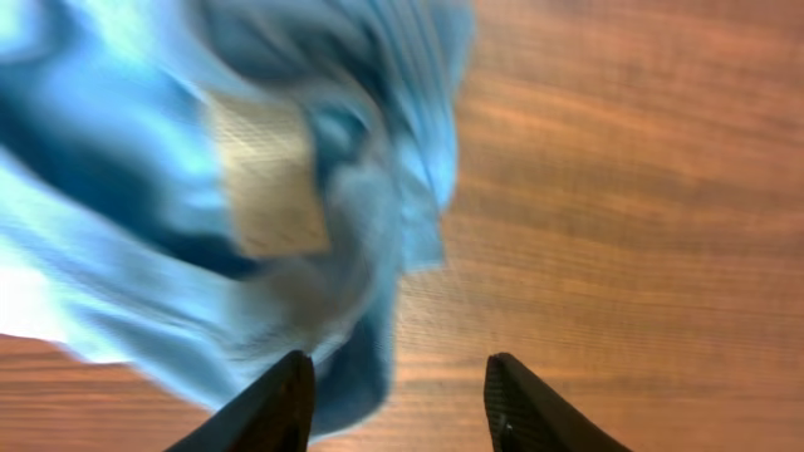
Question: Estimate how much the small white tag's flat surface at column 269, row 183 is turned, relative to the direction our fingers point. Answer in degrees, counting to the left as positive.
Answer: -4

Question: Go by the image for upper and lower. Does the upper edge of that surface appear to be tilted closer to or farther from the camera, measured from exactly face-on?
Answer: closer to the camera

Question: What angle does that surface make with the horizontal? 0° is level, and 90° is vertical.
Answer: 5°

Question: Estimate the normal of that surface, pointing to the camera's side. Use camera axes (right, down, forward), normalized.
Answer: [0.07, 0.34, -0.94]

